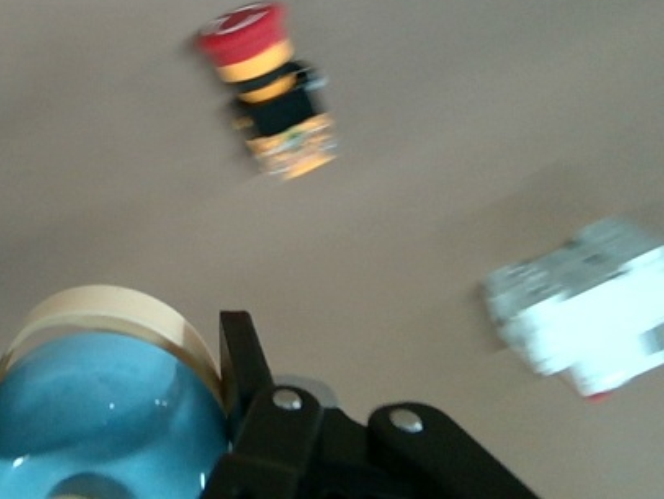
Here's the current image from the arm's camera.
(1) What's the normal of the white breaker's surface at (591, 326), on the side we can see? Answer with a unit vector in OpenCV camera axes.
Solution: x=0.31, y=0.44, z=-0.84
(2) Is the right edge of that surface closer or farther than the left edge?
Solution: farther
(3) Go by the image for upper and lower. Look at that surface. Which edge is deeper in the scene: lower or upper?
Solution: the lower edge
